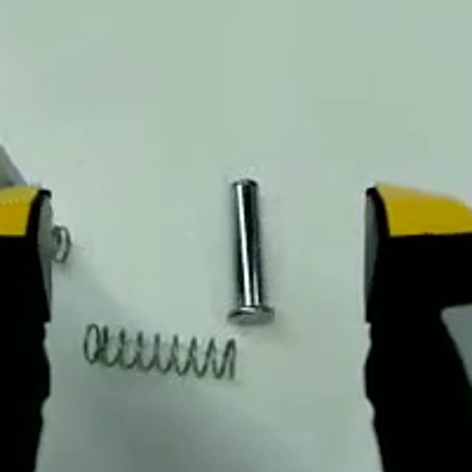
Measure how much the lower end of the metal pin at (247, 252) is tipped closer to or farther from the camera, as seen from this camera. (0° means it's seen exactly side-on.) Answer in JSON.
{"direction": "closer", "degrees": 26}

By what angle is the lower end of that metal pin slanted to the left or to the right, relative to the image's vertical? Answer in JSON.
{"direction": "right", "degrees": 3}

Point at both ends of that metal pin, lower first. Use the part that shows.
(251, 323) and (244, 179)

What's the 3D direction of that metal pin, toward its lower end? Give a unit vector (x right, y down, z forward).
(0.03, 0.88, -0.46)

